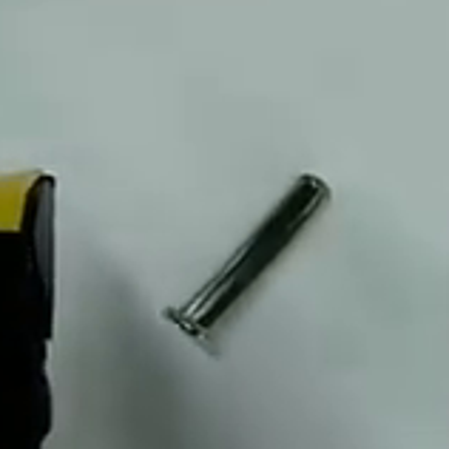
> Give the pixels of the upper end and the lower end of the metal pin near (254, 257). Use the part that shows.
(321, 179) and (184, 332)
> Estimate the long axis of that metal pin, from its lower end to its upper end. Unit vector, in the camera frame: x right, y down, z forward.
(0.65, -0.75, 0.12)
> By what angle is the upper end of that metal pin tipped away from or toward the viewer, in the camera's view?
Away by 7 degrees.
